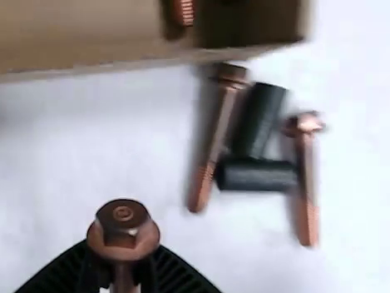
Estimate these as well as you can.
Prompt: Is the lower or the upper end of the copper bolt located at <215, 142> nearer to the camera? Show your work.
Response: Ends: lower <193, 212>; upper <239, 66>
Axis, upper to lower (right, down, forward): (-0.27, 0.94, 0.21)
Result: the upper end

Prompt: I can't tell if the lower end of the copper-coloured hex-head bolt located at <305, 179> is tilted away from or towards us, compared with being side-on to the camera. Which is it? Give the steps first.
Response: Ends: lower <309, 246>; upper <302, 112>
Axis, upper to lower (right, down, forward): (0.16, 0.94, 0.28)
Result: away from us

